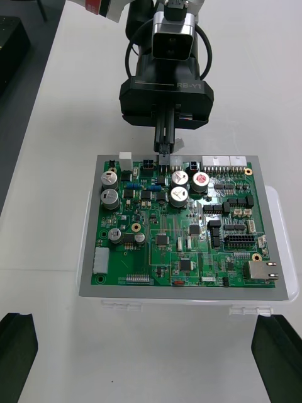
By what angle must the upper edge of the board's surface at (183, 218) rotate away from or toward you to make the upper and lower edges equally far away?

Turn it 22° toward me.

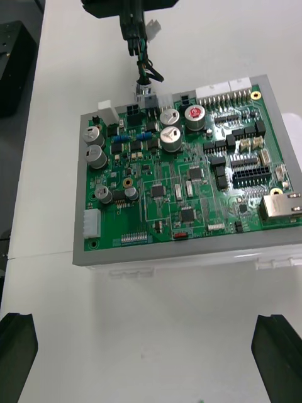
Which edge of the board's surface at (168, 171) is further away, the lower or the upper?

The upper edge.

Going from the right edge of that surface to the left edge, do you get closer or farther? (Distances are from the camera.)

Farther.

